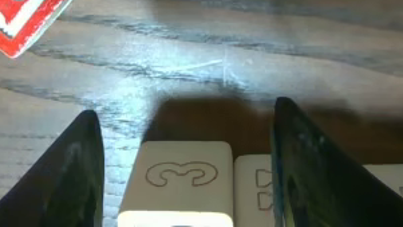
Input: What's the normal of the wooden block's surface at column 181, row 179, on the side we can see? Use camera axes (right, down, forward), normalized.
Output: [-0.03, -0.86, -0.51]
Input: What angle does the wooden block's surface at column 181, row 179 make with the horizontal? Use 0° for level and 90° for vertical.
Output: 89°
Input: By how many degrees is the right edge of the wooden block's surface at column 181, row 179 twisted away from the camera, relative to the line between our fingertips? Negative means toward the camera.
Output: -3
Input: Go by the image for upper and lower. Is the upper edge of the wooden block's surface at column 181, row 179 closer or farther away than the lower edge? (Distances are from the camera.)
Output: farther away
